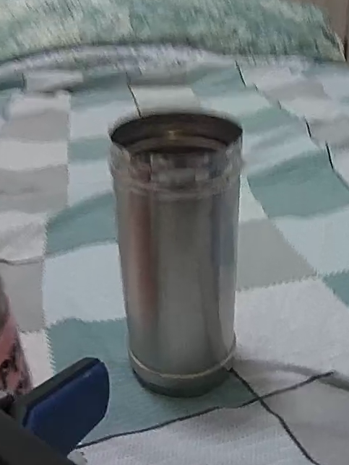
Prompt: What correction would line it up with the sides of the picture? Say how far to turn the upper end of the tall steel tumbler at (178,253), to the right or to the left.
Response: turn it right by 2 degrees

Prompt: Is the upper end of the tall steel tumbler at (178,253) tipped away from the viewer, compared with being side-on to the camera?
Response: no

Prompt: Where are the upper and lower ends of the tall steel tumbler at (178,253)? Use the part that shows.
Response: (175,111) and (186,395)

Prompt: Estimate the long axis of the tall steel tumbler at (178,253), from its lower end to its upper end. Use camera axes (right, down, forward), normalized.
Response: (-0.03, -0.88, -0.48)

